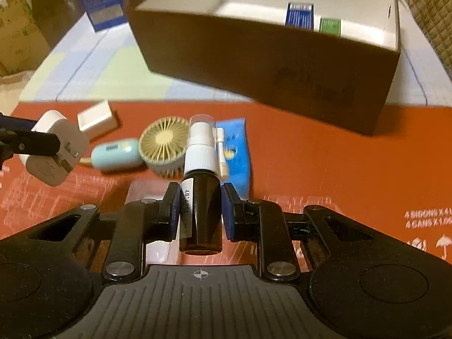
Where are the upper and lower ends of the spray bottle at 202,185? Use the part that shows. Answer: 206,115 and 199,255
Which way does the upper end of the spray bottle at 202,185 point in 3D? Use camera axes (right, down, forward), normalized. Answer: x=-0.01, y=-0.80, z=0.59
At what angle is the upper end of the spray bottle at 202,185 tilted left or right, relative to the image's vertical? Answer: 3 degrees right
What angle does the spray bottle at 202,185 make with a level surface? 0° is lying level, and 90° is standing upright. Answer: 6 degrees
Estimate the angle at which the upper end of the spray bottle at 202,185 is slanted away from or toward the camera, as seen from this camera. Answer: 36 degrees away
